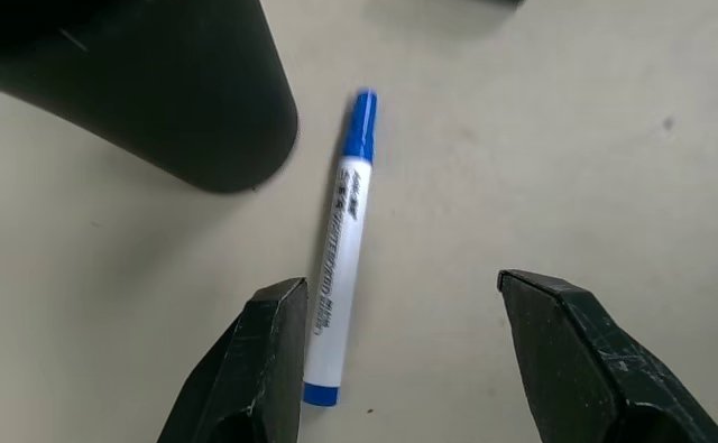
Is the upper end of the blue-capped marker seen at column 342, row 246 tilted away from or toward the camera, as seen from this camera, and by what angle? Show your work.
Ends: upper column 366, row 89; lower column 319, row 406
Axis, lower to upper (right, down, forward): [0.14, -0.99, 0.09]
Result: 2 degrees away from the camera
